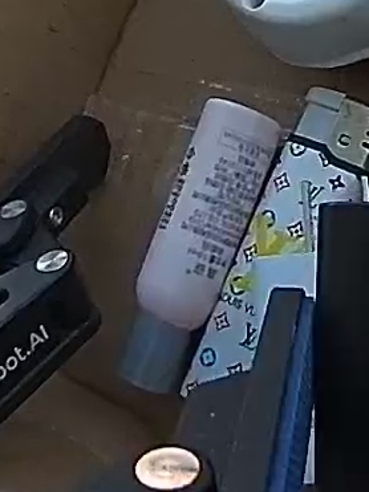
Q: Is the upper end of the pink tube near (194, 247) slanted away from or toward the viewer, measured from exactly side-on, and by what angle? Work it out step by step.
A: Ends: upper (248, 107); lower (143, 388)
Axis, lower to upper (right, down, forward): (0.35, -0.93, -0.09)
Result: 5 deg toward the viewer
